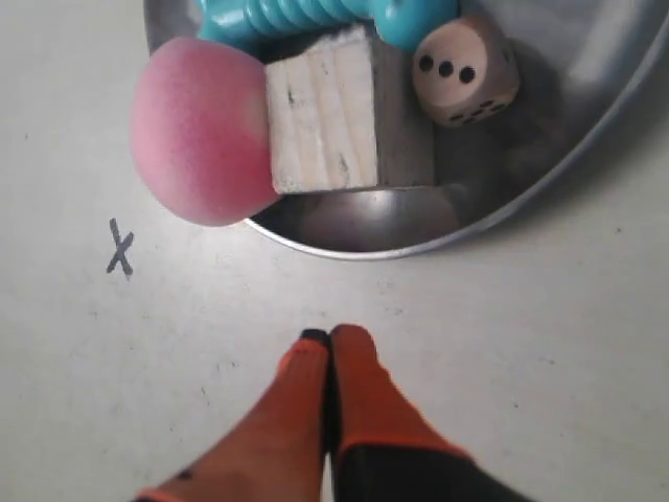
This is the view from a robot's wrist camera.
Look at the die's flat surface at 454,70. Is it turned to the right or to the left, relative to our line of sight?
to the left
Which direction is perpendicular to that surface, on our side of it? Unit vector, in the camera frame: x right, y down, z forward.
[-0.58, 0.15, -0.80]
